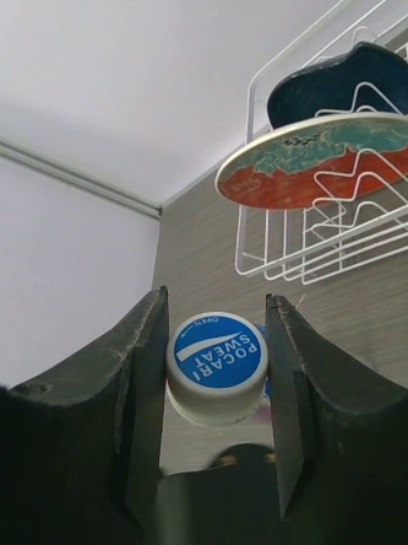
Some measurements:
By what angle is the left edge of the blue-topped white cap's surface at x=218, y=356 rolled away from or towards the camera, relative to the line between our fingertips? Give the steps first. Normal (right, down, forward): [0.05, -0.71, -0.71]
Line between the fingertips: [1.00, 0.01, -0.05]
Result: towards by 5 degrees
